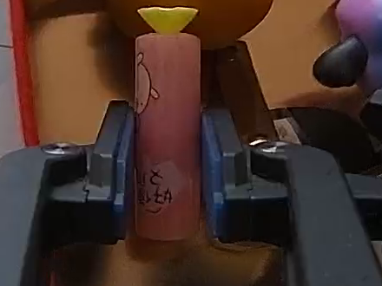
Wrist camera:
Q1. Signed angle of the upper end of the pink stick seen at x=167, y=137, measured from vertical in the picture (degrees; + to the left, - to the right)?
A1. 0

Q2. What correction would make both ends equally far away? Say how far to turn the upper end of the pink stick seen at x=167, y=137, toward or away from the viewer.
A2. turn it 5 degrees toward the viewer

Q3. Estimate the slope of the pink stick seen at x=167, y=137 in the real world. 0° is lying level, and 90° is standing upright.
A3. 13 degrees

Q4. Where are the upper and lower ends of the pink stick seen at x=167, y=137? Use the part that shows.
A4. x=167, y=33 and x=168, y=240

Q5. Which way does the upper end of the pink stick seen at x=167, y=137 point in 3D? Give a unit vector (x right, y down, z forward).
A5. [-0.01, -1.00, 0.07]

